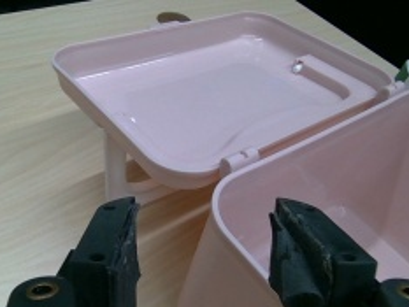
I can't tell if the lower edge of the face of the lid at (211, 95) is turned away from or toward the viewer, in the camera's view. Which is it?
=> toward the viewer
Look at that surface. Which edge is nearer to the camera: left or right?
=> the left edge
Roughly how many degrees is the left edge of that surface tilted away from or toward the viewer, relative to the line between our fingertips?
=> toward the viewer by 7 deg
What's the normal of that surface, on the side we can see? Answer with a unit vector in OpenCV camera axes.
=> (0.17, -0.76, -0.63)
